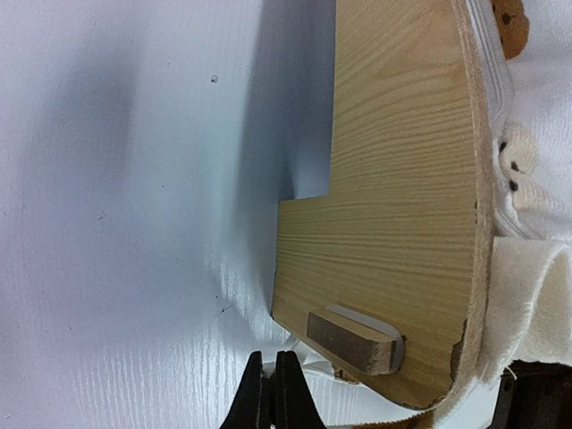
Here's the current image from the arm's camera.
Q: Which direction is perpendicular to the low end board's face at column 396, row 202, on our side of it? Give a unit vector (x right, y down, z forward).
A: [-0.90, -0.12, -0.42]
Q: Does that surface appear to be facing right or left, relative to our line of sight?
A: left
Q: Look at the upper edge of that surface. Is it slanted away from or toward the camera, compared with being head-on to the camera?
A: away
